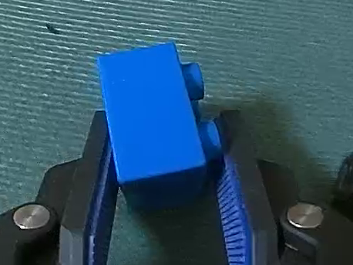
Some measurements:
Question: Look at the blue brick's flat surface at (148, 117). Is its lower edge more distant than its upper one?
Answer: no

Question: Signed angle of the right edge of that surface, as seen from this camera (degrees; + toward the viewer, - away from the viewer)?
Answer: 4

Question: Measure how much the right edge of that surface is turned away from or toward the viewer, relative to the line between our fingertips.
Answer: toward by 3 degrees

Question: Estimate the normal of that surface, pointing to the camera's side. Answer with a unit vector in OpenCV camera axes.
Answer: x=-0.01, y=-0.38, z=-0.92

